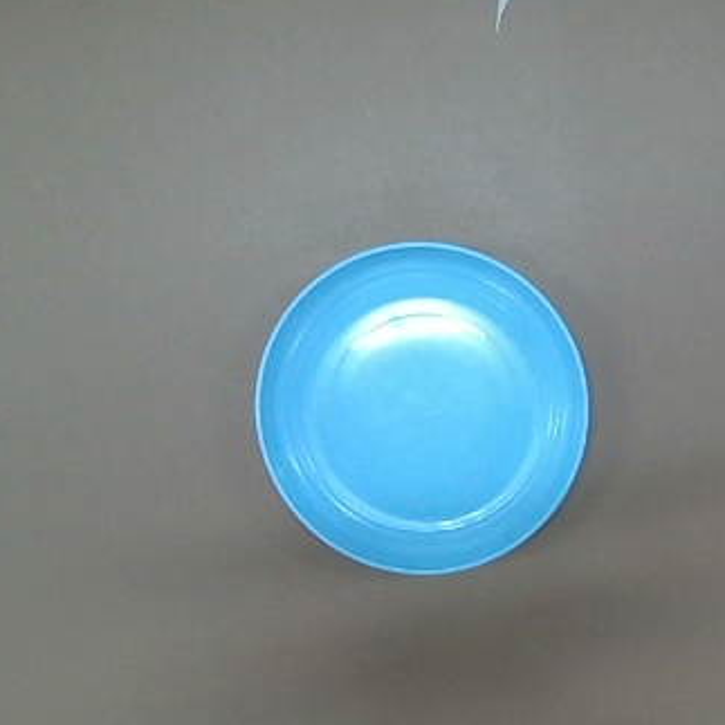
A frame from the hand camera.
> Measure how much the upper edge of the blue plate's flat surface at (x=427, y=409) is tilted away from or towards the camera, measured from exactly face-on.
5 degrees towards the camera
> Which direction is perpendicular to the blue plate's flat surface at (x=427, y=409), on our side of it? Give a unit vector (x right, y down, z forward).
x=-0.11, y=0.03, z=-0.99
